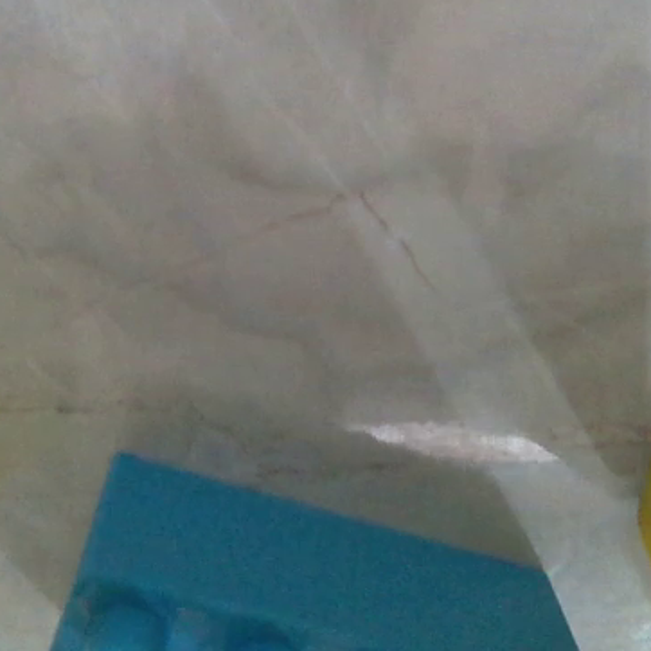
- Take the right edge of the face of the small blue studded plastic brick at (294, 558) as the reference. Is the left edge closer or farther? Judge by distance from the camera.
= Closer
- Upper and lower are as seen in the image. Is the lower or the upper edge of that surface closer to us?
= Lower
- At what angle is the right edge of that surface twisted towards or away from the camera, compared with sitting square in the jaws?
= Away by 19°
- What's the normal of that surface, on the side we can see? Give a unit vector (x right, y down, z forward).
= (0.35, -0.80, -0.49)
